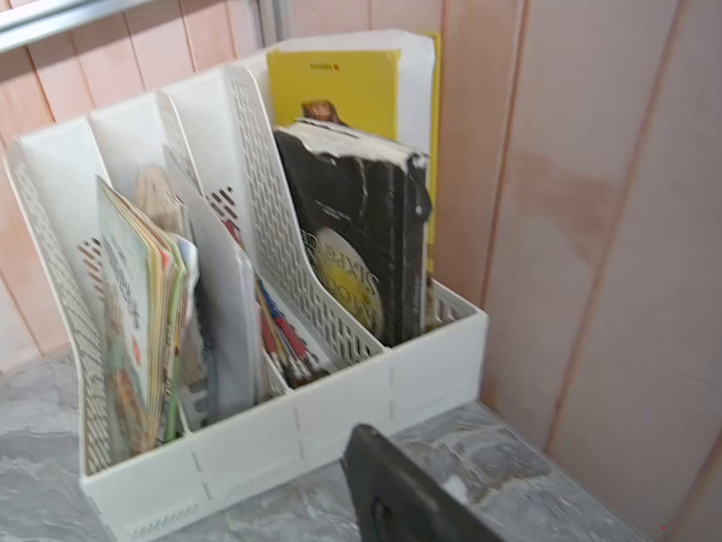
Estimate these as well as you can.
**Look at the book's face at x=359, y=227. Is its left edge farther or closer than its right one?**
Farther.

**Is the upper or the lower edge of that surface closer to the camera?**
The upper edge.

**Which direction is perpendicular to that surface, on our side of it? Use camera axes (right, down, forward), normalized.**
x=-0.70, y=0.41, z=-0.58

